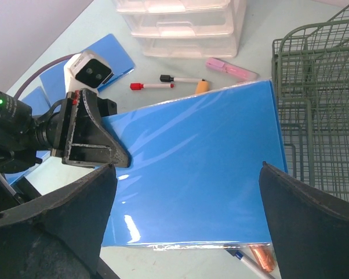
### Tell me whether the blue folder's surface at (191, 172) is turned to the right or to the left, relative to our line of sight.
To the left

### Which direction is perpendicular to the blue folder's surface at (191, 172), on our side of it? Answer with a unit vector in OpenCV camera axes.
(-0.42, -0.21, -0.88)

